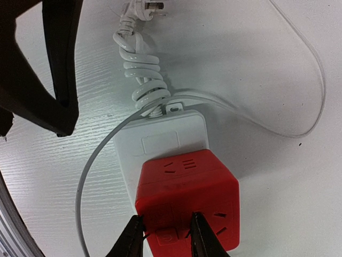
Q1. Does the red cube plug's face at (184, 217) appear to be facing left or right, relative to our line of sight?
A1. Right.

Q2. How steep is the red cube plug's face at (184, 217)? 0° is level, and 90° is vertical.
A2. 4 deg.

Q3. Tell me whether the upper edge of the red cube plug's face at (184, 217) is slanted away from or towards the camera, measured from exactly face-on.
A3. Towards the camera.

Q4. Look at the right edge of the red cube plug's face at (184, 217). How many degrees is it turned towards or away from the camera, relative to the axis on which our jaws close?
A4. 3 deg away from the camera.

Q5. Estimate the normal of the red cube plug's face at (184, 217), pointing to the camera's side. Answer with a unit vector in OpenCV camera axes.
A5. x=0.08, y=0.11, z=-0.99

